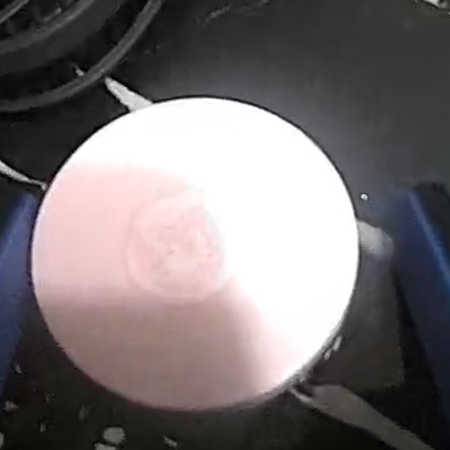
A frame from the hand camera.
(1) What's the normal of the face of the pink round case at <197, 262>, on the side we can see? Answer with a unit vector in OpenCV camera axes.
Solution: x=-0.13, y=-0.28, z=-0.95
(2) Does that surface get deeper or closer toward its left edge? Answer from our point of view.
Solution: deeper
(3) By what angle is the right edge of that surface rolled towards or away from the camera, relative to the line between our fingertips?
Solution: 8 deg towards
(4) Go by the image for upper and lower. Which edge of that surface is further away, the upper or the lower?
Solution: upper
